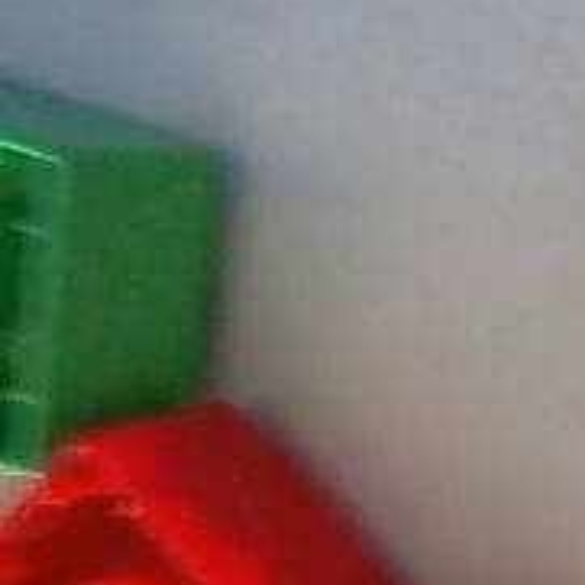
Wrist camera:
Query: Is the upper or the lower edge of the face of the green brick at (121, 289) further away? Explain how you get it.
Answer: Normal (right, down, forward): [0.80, 0.20, -0.57]
Result: lower
